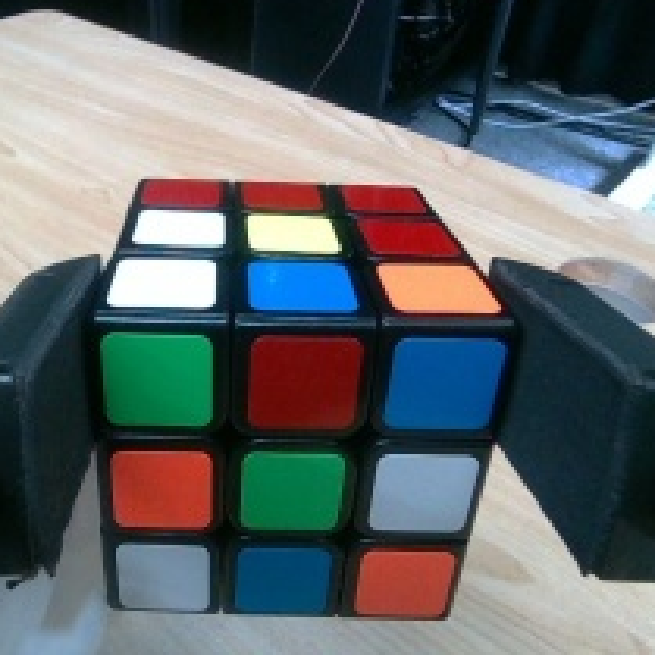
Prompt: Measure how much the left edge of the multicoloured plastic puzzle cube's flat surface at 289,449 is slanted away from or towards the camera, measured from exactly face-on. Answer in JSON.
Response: {"direction": "towards", "degrees": 7}

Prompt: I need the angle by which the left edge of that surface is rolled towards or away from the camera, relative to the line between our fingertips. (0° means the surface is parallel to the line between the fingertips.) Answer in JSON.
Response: {"direction": "none", "degrees": 0}

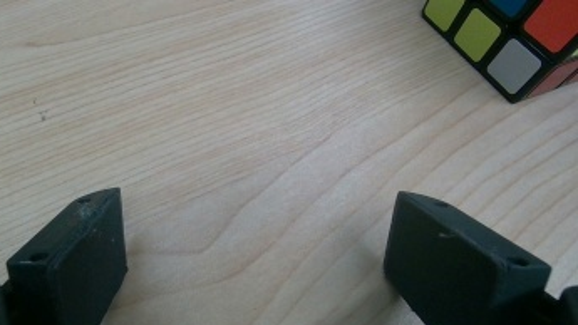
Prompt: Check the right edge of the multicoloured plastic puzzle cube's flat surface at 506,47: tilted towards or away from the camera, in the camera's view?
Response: Towards.

